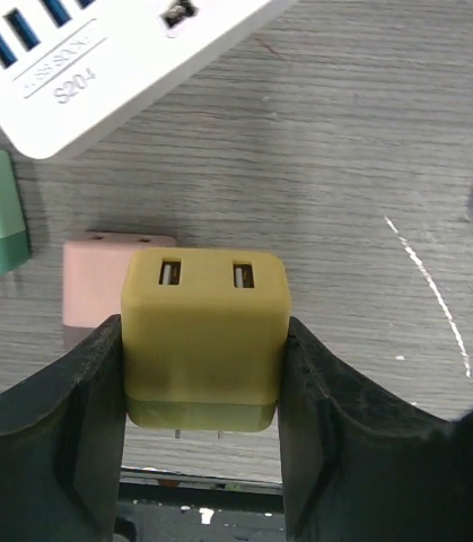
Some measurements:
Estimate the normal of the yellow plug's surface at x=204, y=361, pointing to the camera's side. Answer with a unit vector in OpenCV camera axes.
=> x=0.02, y=0.41, z=-0.91
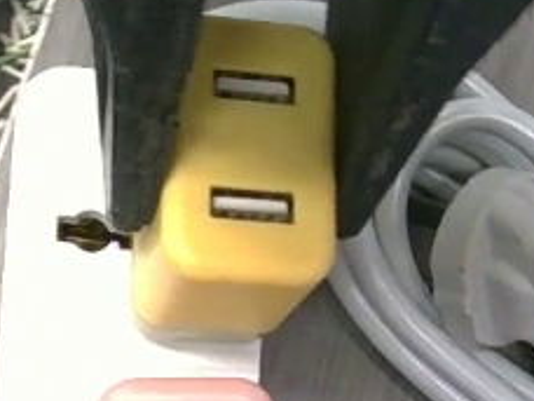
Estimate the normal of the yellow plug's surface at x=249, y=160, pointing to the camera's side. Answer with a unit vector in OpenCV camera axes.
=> x=0.24, y=-0.32, z=-0.92
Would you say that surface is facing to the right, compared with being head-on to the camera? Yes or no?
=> yes
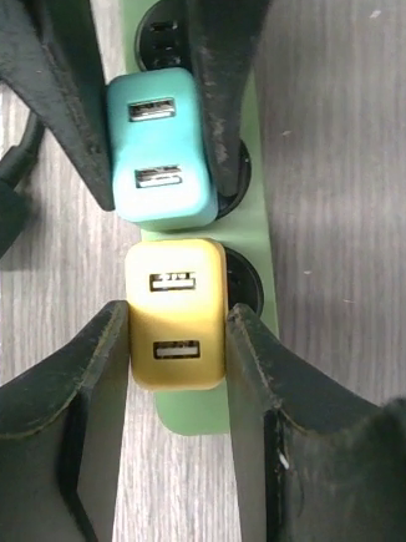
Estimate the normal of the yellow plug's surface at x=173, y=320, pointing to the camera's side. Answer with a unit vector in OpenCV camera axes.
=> x=-0.02, y=-0.01, z=-1.00
